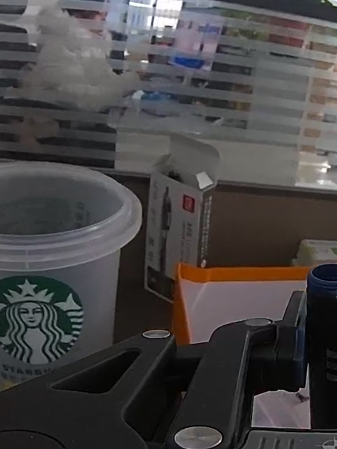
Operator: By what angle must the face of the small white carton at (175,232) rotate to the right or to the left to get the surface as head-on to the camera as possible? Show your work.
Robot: Normal (right, down, forward): [-0.71, 0.25, -0.66]
Result: Turn it 46° right.
